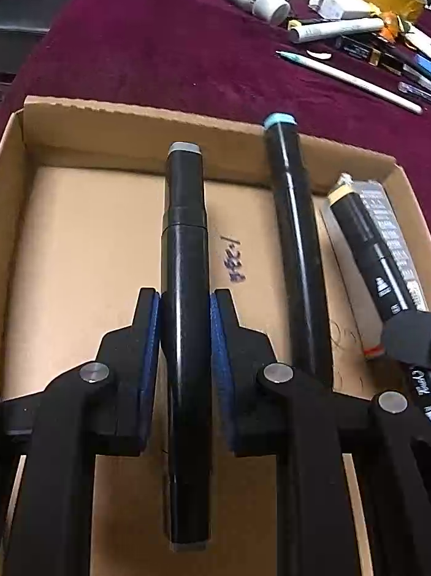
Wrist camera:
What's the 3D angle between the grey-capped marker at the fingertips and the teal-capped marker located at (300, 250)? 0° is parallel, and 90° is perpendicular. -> 15°
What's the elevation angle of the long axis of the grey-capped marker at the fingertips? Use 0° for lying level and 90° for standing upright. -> 1°
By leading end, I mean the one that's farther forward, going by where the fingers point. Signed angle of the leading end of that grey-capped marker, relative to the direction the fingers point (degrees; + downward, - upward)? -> -41
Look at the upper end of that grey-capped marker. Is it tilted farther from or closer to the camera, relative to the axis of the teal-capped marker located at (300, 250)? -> farther
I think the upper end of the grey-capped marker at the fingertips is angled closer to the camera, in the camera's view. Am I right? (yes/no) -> no
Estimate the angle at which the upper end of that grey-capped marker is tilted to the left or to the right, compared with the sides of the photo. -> 1° left
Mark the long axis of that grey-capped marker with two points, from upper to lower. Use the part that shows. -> (185, 141) and (189, 549)
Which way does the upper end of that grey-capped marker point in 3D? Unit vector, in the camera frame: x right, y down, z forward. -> x=-0.05, y=-0.94, z=0.34
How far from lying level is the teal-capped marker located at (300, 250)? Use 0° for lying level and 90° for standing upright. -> 13°
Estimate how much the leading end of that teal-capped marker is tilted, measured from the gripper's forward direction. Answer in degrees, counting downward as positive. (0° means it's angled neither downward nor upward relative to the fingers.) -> -56
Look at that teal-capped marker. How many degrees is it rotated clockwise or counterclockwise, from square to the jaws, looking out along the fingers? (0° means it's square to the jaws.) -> 4° CCW
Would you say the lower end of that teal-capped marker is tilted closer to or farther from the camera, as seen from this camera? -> closer
